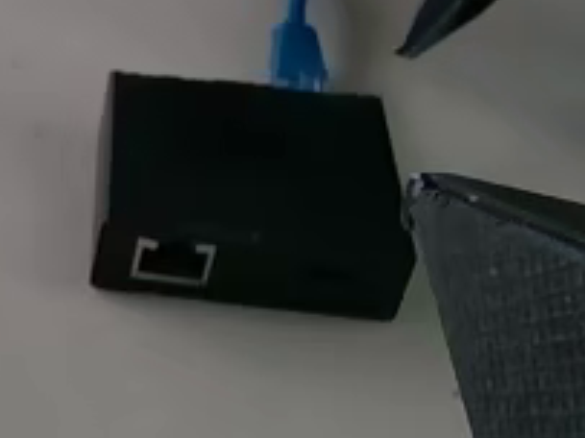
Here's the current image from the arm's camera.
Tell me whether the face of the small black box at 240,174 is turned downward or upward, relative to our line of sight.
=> Up.
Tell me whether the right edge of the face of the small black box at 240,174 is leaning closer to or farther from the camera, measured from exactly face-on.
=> Farther.
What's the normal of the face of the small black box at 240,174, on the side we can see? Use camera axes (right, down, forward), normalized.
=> x=0.23, y=-0.65, z=-0.73
